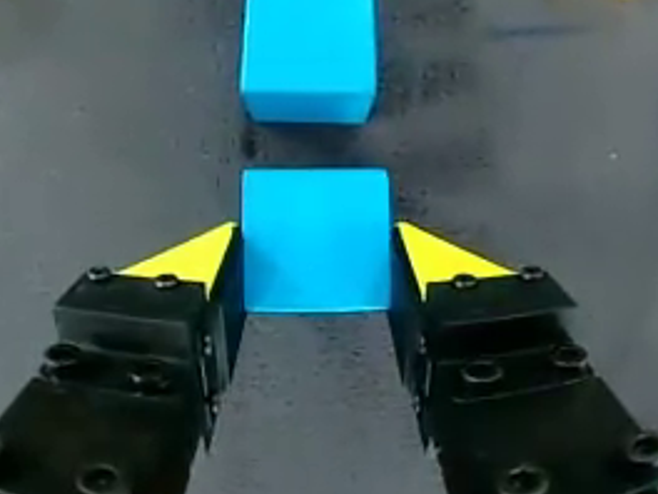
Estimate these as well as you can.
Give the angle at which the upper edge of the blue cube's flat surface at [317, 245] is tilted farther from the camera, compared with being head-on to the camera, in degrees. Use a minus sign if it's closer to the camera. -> 2
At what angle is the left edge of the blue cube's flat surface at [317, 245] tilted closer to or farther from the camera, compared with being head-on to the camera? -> 0 deg
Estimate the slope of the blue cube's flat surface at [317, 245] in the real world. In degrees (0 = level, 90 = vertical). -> 2 deg
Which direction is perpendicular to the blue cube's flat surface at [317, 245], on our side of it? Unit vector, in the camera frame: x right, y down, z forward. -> [0.03, -0.02, -1.00]
